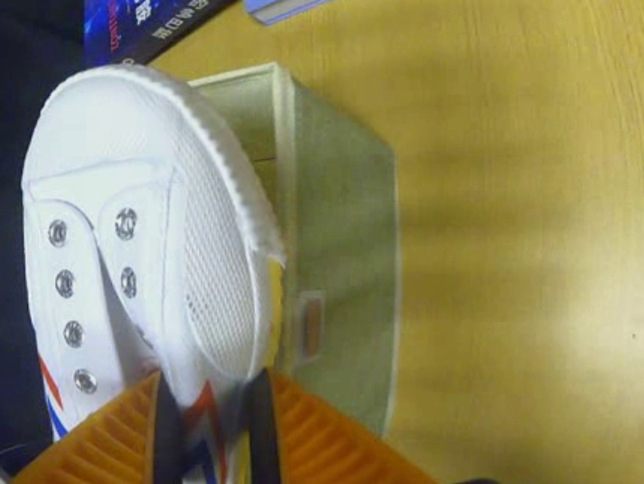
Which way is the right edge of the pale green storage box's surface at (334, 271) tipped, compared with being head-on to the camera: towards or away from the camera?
away
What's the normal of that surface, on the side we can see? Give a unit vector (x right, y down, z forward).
x=0.91, y=-0.01, z=-0.42
